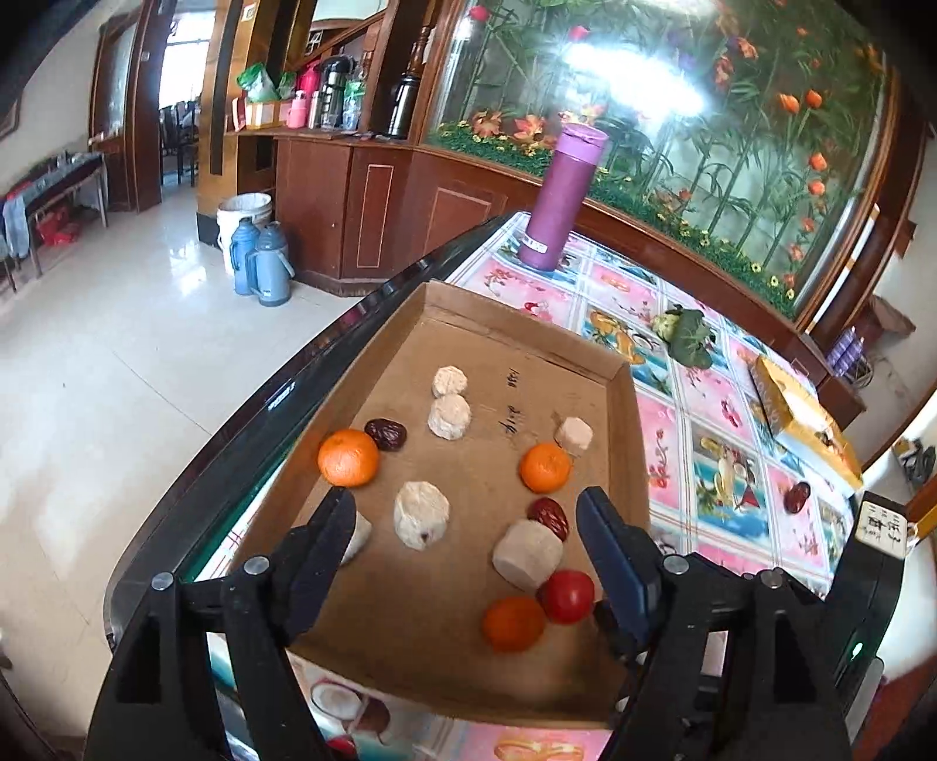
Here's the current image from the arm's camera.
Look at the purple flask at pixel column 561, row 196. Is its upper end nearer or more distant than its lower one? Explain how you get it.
Ends: upper column 587, row 125; lower column 534, row 267
Axis, lower to upper (right, down, forward): (0.24, -0.70, -0.67)
Result: nearer
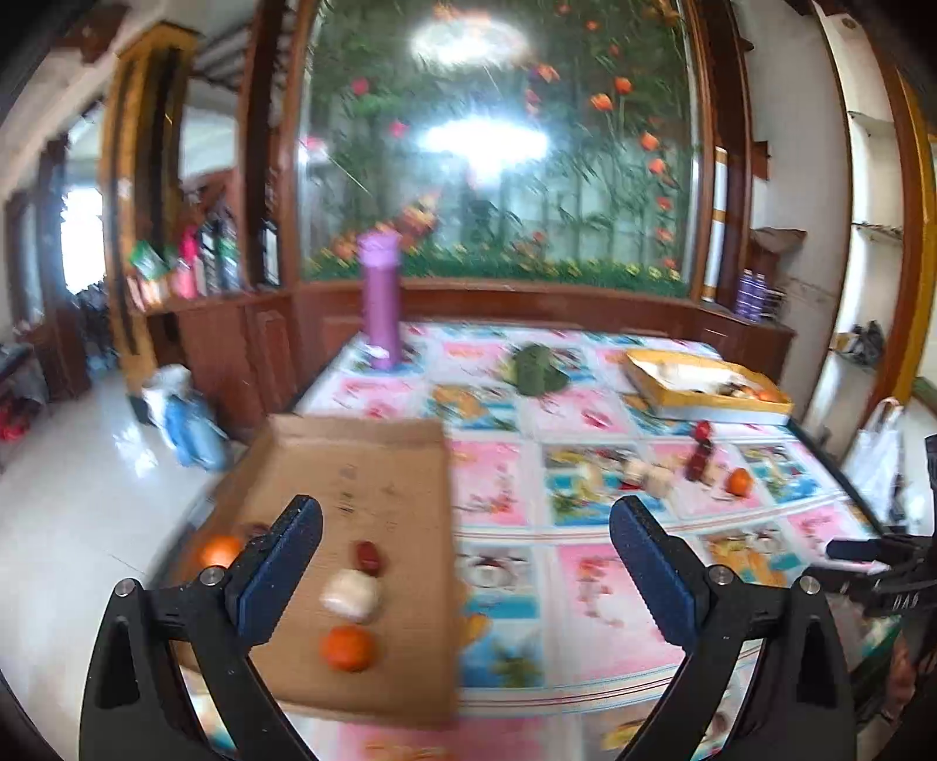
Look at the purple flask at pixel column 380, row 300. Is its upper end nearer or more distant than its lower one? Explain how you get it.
Ends: upper column 380, row 231; lower column 383, row 370
Axis, lower to upper (right, down, forward): (0.05, -0.90, -0.43)
Result: nearer
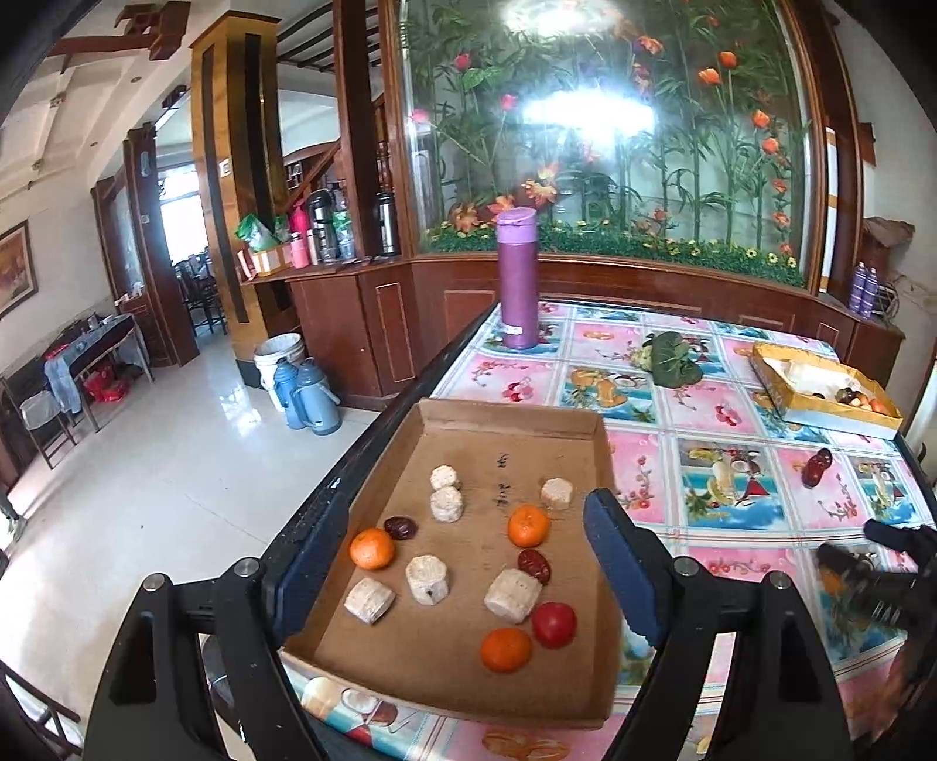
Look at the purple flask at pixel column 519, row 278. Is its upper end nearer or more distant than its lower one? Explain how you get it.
Ends: upper column 515, row 207; lower column 521, row 349
Axis, lower to upper (right, down, forward): (-0.09, -0.86, -0.50)
Result: nearer
